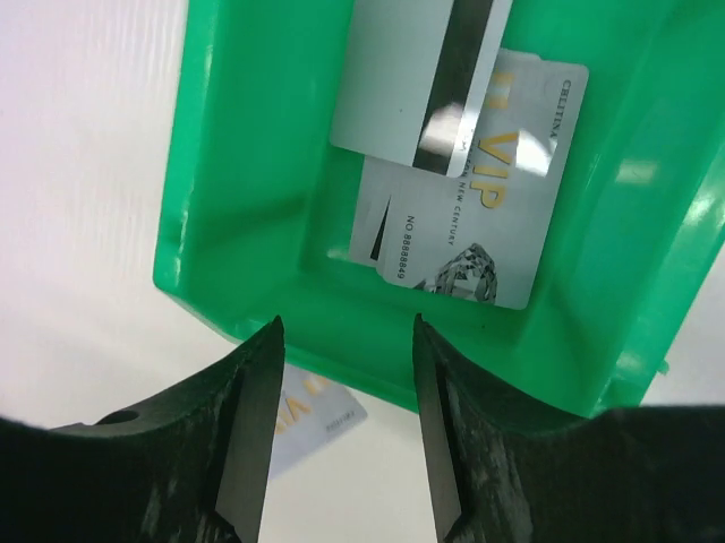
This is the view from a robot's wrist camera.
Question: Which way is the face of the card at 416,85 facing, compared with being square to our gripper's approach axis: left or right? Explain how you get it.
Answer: Normal (right, down, forward): [-0.33, 0.23, -0.92]
Fingers: [0.00, -0.76, 0.65]
Result: Left.

